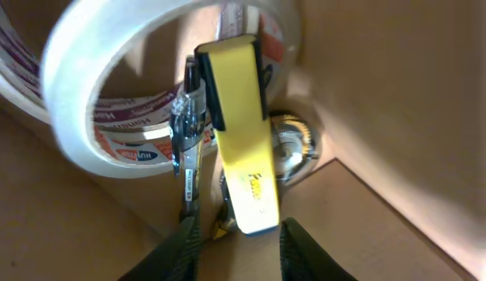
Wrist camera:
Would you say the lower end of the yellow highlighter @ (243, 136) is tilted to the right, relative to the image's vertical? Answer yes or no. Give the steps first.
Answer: Ends: lower (262, 232); upper (223, 39)
Result: yes
